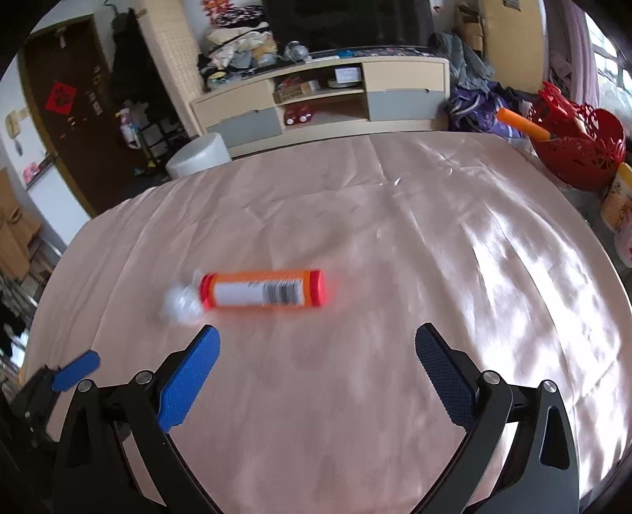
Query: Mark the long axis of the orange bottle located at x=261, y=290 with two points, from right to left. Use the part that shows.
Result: x=324, y=286 and x=197, y=293
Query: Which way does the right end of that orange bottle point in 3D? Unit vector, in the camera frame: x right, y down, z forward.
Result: [0.98, -0.09, -0.18]
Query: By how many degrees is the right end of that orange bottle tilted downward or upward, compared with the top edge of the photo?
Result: Upward by 3°
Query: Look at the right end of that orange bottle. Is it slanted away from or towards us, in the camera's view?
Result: Towards us
